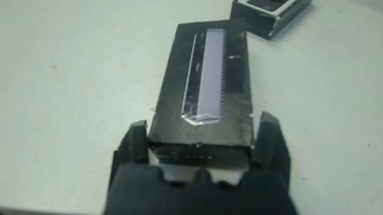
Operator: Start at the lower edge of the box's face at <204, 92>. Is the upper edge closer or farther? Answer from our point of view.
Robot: Farther
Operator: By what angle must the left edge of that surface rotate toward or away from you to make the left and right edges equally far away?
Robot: Turn it toward me by 4 degrees
